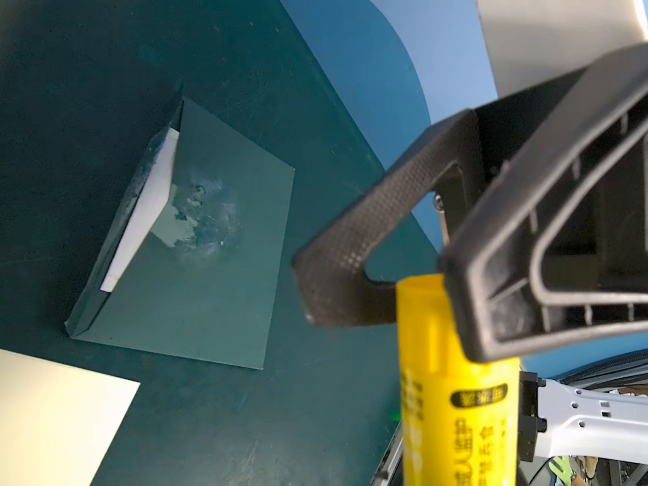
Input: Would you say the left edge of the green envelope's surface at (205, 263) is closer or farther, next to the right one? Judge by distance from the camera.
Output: Closer
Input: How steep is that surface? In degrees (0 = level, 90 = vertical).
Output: 1 deg
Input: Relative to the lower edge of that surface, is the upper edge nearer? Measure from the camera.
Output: No
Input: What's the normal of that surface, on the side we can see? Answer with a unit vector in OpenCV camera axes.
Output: x=0.57, y=-0.39, z=-0.73
